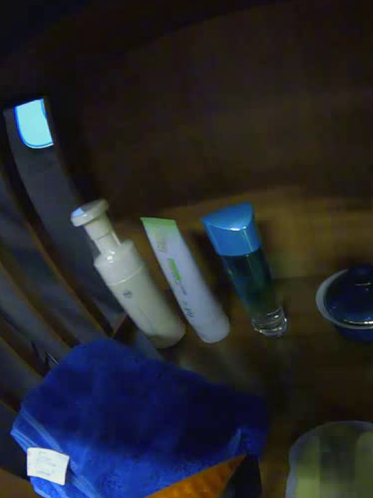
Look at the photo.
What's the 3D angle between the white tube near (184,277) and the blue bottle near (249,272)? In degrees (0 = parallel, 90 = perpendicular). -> 8°.
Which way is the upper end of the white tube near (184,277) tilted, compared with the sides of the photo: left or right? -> Left.
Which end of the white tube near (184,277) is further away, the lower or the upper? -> The lower end.
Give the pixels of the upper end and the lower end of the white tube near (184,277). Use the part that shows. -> (154,212) and (219,341)
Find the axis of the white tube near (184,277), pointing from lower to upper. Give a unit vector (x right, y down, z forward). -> (-0.37, -0.87, -0.34)
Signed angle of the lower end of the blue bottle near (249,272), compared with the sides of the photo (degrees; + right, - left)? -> 22
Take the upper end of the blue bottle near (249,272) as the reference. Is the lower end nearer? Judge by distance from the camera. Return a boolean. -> False
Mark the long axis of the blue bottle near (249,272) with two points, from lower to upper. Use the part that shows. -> (275,337) and (224,207)
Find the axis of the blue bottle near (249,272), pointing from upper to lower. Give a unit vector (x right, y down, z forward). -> (0.38, 0.80, 0.46)
